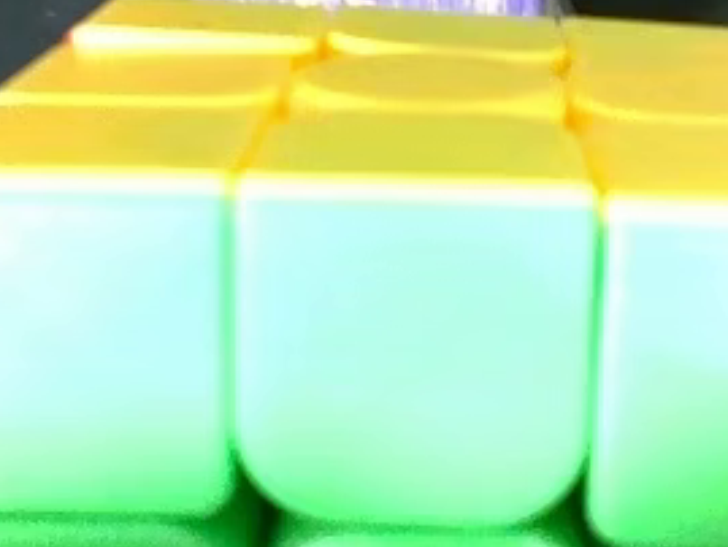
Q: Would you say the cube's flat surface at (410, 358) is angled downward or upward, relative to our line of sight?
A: Downward
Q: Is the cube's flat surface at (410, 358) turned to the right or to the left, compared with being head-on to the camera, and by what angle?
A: 0°
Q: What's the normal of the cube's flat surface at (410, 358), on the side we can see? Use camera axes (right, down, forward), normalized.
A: [-0.03, 0.33, -0.94]
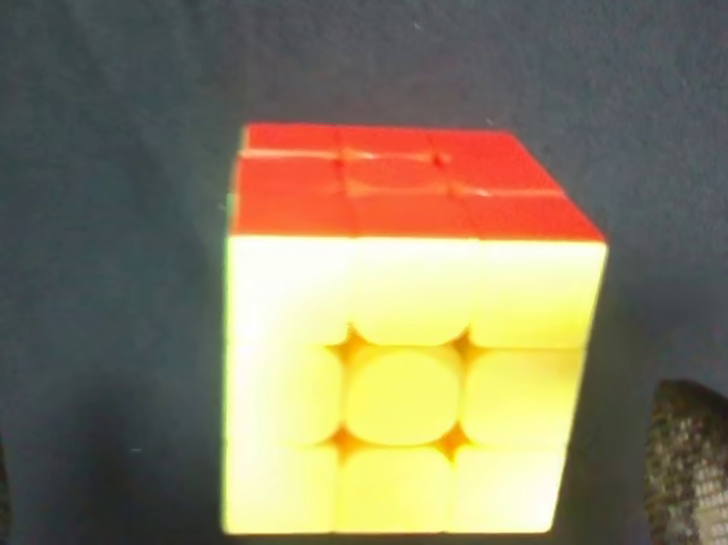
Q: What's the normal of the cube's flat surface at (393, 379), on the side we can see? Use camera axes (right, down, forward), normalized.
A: [0.12, 0.44, -0.89]
